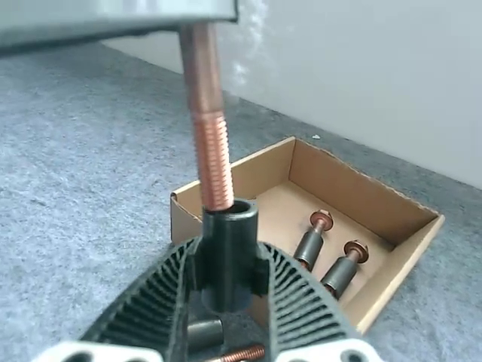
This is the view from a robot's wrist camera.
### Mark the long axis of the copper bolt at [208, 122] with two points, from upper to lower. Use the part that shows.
[195, 23] and [218, 210]

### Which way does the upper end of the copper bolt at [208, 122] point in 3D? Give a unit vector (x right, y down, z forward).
x=-0.08, y=-0.91, z=-0.41

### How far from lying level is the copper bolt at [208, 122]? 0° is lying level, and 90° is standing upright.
73°.

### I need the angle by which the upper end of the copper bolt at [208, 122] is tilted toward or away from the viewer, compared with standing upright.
13° away from the viewer.

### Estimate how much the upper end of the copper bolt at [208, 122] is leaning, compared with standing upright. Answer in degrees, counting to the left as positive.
11

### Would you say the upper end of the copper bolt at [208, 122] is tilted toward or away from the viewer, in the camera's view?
Toward the viewer.

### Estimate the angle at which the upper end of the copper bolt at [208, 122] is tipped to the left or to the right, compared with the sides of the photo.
7° to the left.

